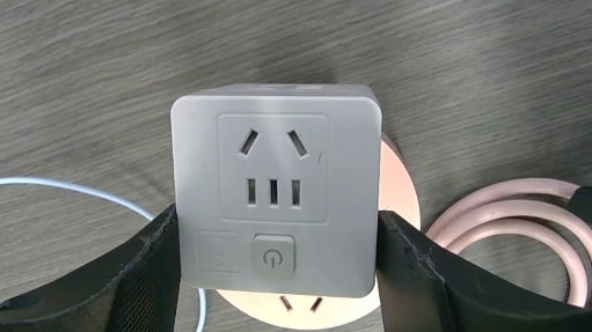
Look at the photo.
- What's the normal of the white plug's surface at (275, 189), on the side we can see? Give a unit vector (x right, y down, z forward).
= (-0.11, 0.22, -0.97)
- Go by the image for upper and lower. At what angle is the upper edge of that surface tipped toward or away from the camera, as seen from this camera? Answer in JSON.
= {"direction": "toward", "degrees": 16}
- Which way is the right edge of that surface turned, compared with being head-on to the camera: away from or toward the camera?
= toward
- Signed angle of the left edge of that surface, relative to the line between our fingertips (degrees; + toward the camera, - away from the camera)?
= -7
